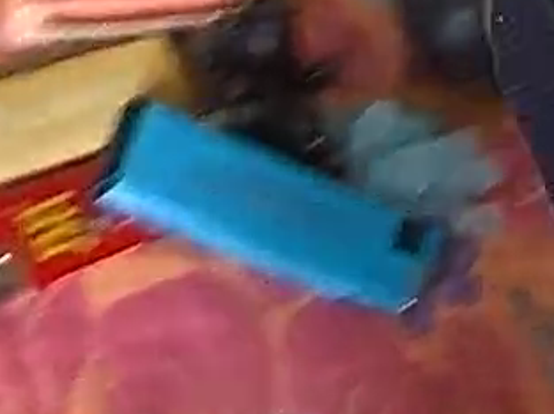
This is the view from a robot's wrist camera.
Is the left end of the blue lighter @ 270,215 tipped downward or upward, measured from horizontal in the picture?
up
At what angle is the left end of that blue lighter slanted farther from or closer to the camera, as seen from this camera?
closer by 21 degrees
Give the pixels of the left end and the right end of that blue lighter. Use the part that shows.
111,143 and 431,280
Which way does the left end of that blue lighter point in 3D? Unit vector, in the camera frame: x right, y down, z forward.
[-0.85, -0.39, -0.36]
